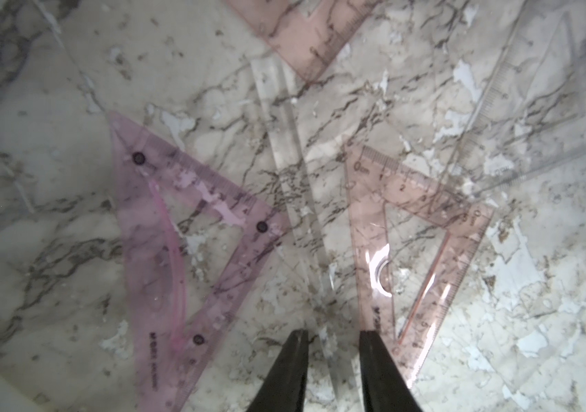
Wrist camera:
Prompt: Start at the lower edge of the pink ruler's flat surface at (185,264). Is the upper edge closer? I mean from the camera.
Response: Yep.

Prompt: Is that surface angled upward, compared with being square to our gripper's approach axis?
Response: Yep.

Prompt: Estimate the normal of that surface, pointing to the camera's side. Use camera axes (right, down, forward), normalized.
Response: x=-0.06, y=0.14, z=-0.99

